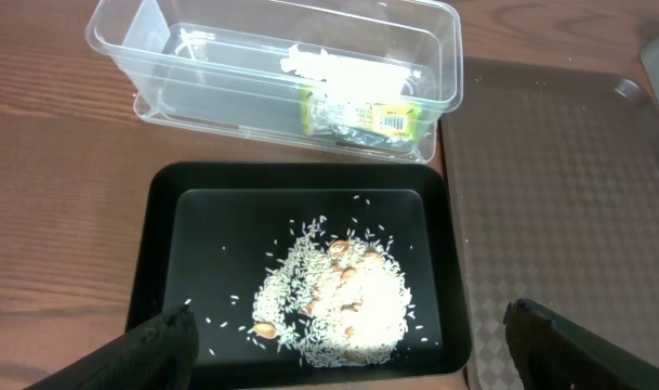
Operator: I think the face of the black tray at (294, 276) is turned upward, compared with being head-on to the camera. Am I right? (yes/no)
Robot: Yes
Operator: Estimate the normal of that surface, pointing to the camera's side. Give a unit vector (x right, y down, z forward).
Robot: (0.07, -0.39, -0.92)
